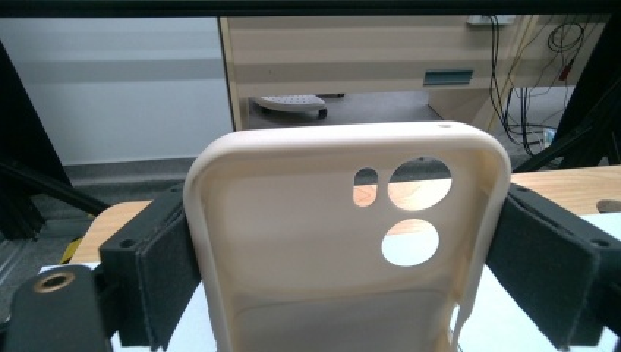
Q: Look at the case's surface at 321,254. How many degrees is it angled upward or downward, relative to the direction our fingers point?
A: down by 9°
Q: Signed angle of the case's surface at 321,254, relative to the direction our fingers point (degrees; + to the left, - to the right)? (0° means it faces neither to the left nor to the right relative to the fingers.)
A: -7
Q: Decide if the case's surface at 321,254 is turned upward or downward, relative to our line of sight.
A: down
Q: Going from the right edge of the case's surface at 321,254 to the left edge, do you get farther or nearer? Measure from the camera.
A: nearer
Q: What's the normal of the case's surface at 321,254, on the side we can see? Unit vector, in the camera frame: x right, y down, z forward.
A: x=0.11, y=0.45, z=-0.89
